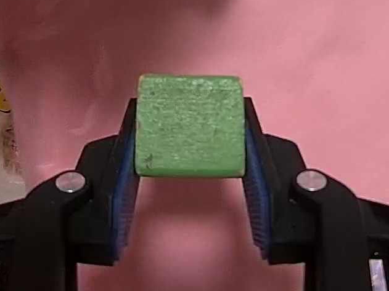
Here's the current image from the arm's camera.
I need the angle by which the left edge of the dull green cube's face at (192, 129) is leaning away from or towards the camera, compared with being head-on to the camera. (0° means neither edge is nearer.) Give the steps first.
Normal (right, down, forward): [0.03, -0.10, -0.99]
Result: 1 degree towards.
